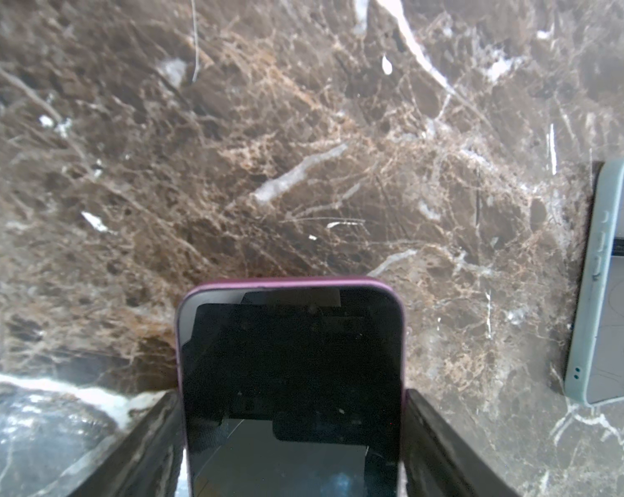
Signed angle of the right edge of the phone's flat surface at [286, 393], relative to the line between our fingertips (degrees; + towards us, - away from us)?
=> 0
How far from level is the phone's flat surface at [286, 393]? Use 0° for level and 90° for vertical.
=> 20°
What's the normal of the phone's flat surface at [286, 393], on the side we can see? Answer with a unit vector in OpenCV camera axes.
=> [0.08, 0.05, -1.00]
